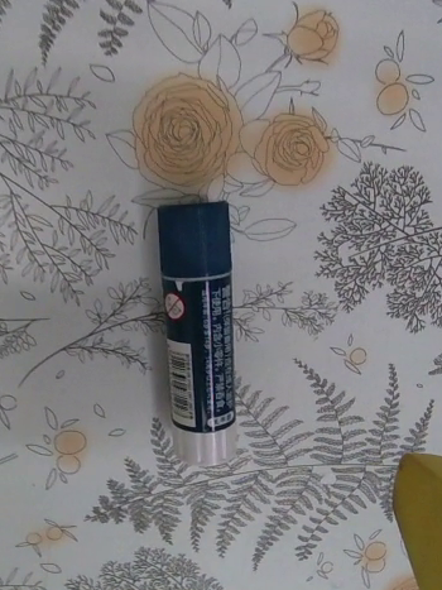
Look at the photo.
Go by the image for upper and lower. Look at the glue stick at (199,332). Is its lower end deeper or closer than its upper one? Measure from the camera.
deeper
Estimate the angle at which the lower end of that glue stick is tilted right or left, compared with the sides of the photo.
4 degrees right
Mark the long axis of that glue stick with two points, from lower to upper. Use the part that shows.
(207,464) and (190,203)
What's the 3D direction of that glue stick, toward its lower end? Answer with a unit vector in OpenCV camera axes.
[0.05, 0.97, 0.22]
